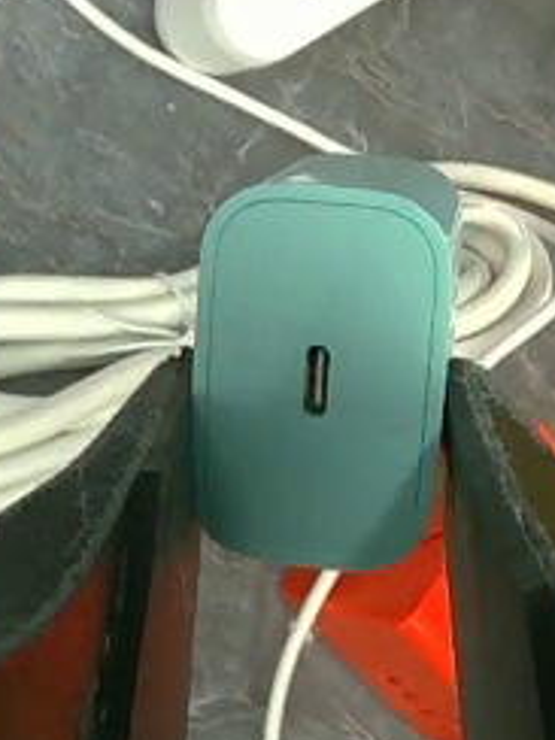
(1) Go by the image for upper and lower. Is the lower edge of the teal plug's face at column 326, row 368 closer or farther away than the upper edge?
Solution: farther away
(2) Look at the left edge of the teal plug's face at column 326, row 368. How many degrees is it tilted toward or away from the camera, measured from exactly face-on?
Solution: away by 8 degrees
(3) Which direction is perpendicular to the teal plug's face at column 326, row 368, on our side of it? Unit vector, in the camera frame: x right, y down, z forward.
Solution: (-0.18, 0.22, -0.96)
